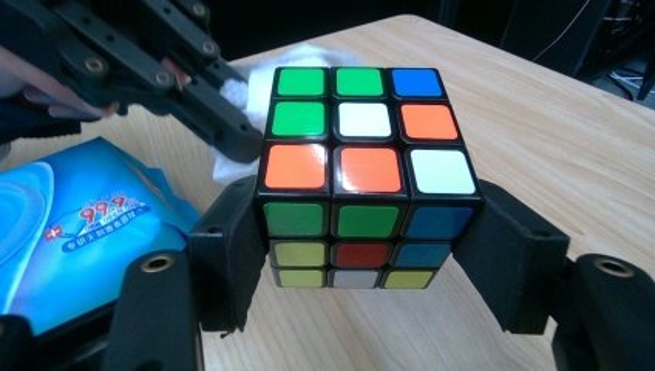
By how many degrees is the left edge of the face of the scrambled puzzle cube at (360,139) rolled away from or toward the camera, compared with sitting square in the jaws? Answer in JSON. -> {"direction": "toward", "degrees": 1}
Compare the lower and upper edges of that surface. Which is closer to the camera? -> lower
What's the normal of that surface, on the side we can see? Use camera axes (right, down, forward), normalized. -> x=0.03, y=-0.60, z=-0.80
